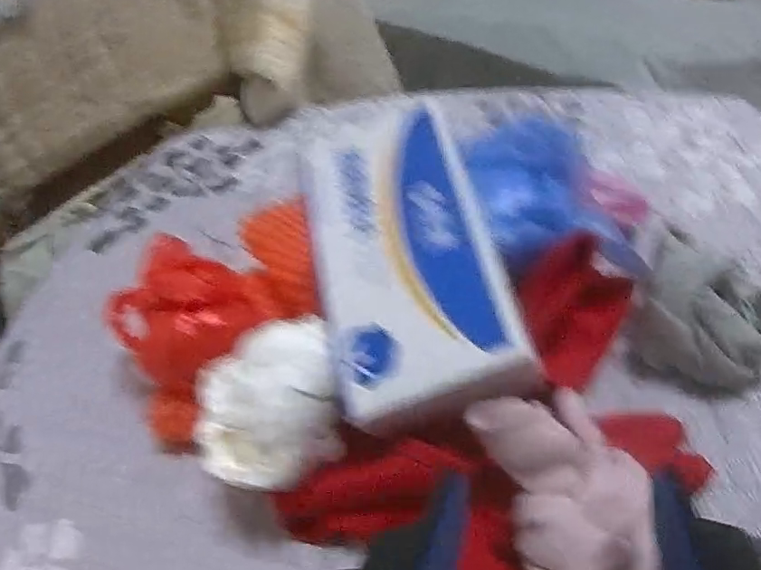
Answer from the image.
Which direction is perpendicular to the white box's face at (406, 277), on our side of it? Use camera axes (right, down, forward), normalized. x=-0.38, y=-0.39, z=-0.84
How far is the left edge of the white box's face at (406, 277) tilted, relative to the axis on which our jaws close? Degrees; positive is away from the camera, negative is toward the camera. 6
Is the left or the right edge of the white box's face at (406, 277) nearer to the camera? The right edge
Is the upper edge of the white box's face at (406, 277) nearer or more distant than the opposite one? More distant
